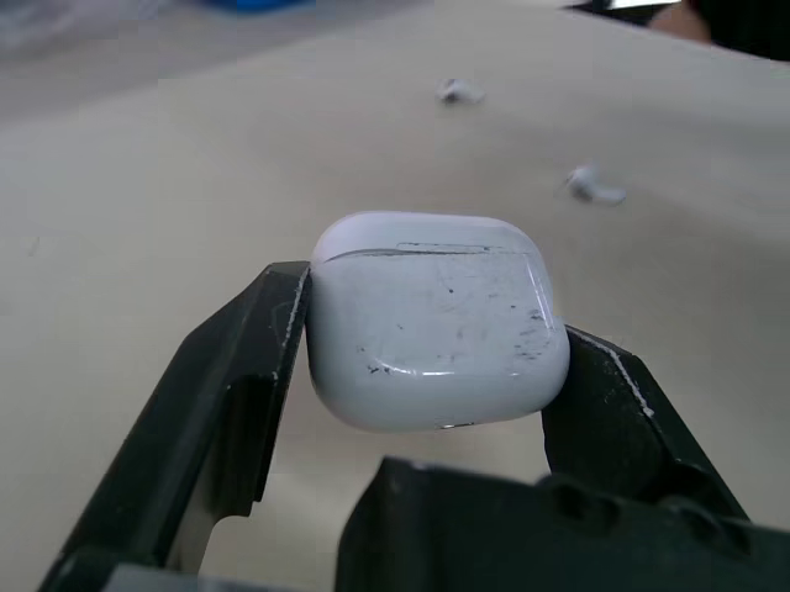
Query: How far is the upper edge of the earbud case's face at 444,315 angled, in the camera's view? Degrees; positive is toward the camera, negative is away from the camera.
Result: -29
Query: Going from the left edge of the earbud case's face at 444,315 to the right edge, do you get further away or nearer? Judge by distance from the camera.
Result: further away
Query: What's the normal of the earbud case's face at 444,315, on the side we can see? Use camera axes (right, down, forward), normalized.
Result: x=0.15, y=-0.50, z=-0.85
